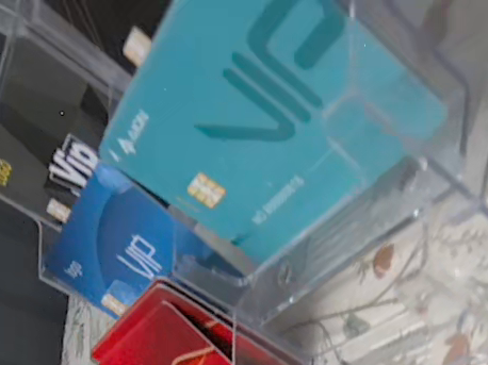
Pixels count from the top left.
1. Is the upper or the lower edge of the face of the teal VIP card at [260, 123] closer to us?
Upper
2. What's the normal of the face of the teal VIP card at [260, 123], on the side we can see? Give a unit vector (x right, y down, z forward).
x=-0.33, y=0.77, z=-0.55
